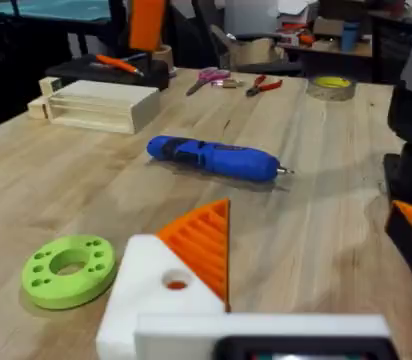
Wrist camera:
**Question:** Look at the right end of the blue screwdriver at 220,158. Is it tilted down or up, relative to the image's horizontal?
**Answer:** Down

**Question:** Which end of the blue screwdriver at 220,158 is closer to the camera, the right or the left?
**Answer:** The right end

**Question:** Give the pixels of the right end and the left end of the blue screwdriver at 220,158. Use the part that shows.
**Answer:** 293,172 and 147,145

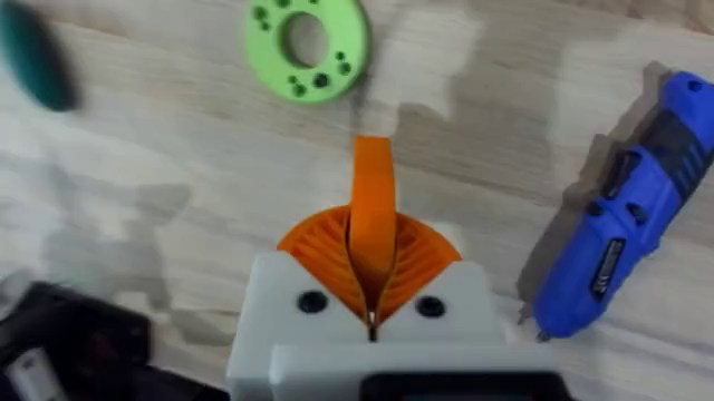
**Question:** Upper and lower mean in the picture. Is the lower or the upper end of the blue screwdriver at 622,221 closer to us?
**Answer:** The upper end

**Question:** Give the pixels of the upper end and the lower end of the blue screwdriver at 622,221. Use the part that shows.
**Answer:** 710,78 and 546,344

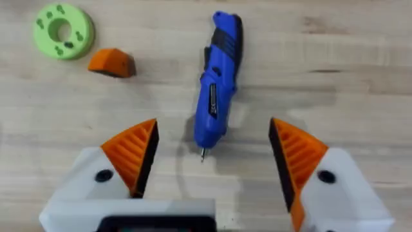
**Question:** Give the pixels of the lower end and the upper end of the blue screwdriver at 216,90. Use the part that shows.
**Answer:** 202,162 and 232,13

